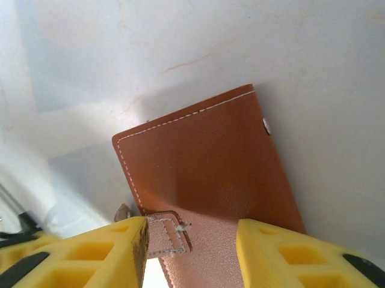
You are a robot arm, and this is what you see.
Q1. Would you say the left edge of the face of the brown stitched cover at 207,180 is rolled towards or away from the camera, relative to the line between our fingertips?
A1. Away from the camera

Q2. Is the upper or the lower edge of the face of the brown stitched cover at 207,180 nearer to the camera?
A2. The upper edge

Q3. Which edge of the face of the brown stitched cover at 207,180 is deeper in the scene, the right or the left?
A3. The left edge

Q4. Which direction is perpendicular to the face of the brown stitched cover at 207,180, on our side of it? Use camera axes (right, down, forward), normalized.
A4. (-0.38, 0.24, -0.89)

